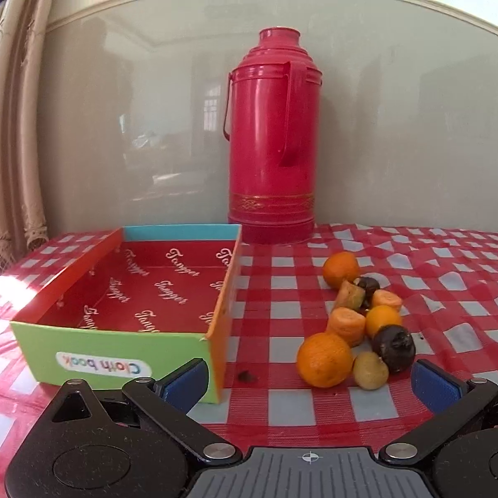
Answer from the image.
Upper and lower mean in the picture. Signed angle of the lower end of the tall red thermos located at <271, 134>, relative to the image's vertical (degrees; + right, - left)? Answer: -2
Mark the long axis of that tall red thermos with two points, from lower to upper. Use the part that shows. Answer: <269, 244> and <277, 27>
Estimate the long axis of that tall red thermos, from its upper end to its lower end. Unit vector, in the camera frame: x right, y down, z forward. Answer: [0.03, 0.93, 0.37]
